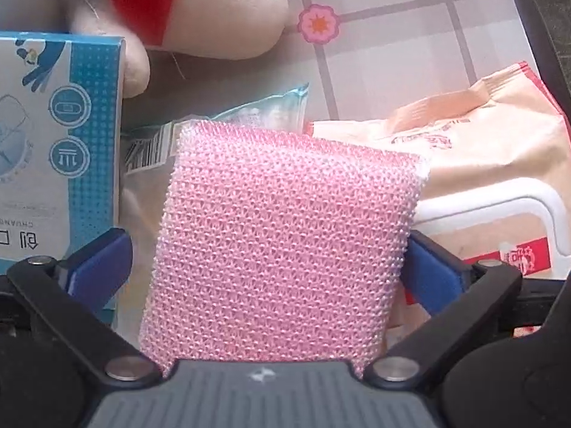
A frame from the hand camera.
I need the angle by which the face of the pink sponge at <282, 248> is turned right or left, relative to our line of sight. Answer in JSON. {"direction": "left", "degrees": 7}
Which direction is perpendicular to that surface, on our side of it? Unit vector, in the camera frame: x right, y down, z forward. [-0.12, 0.02, -0.99]
